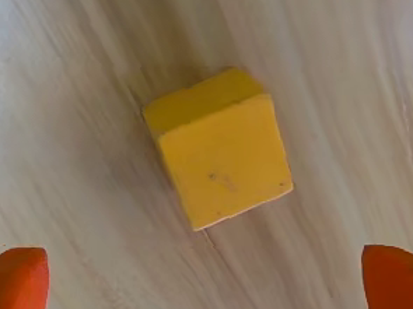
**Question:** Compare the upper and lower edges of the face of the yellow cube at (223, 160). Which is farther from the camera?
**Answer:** the lower edge

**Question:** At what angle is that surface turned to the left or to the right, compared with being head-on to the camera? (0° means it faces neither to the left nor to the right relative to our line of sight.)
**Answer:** 17° to the right

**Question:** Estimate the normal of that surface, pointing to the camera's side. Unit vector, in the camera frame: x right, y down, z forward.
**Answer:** x=0.26, y=0.29, z=-0.92

